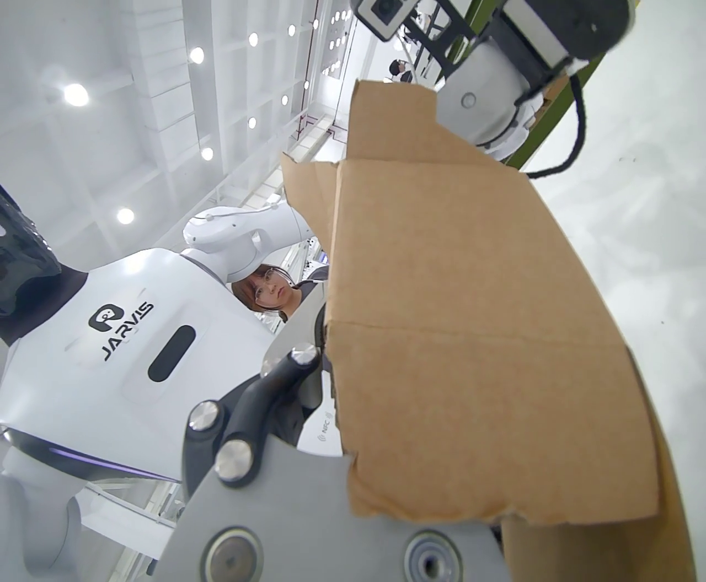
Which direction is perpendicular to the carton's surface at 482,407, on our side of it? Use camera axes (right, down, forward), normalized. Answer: [0.04, -0.40, -0.92]
